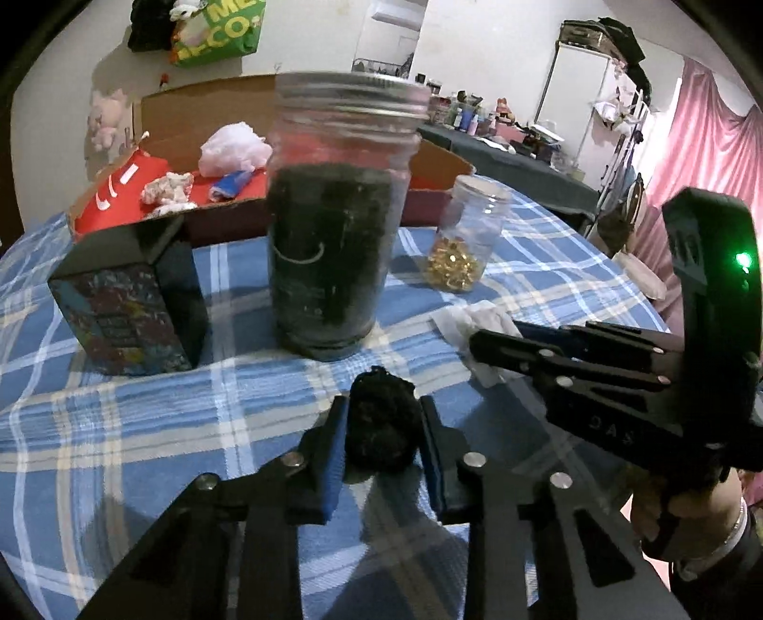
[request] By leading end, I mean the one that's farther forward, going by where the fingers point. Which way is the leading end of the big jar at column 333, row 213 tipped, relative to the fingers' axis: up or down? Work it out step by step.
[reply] Ends: lower column 321, row 361; upper column 356, row 70
Axis, upper to lower (right, down, forward): (-0.19, 0.74, 0.65)
Fingers: (-0.01, -0.20, 0.98)
Result: Down.
